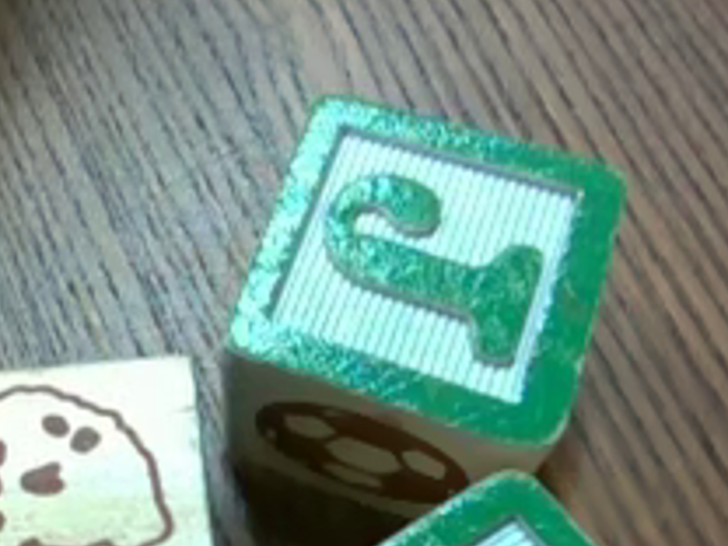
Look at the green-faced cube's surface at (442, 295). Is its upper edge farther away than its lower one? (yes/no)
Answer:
yes
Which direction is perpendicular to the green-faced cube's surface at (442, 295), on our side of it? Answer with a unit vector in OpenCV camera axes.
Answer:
x=0.07, y=-0.45, z=-0.89
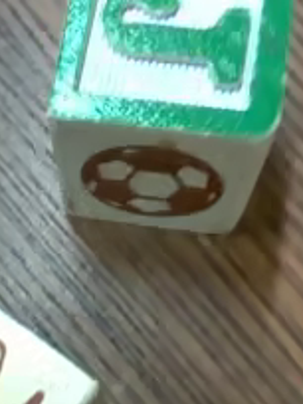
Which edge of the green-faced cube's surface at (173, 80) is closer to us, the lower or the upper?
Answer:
lower
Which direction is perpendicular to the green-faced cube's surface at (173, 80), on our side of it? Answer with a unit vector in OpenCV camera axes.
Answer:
x=0.03, y=-0.44, z=-0.90
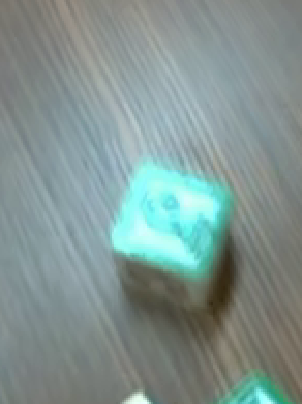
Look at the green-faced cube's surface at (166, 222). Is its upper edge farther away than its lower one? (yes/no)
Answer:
yes
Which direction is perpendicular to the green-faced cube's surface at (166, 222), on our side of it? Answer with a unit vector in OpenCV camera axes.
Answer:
x=-0.08, y=-0.40, z=-0.91
